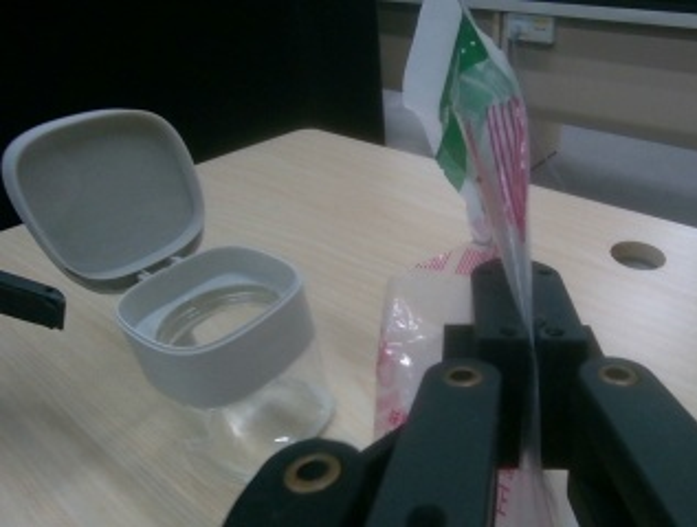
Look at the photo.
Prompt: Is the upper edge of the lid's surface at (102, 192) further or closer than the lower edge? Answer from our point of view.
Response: Closer.

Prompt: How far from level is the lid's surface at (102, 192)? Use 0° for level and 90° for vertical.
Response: 89 deg.

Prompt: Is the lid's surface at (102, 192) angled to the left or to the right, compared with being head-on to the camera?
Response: Right.

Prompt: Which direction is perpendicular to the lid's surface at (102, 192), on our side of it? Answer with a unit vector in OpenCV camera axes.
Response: x=0.76, y=0.29, z=-0.58

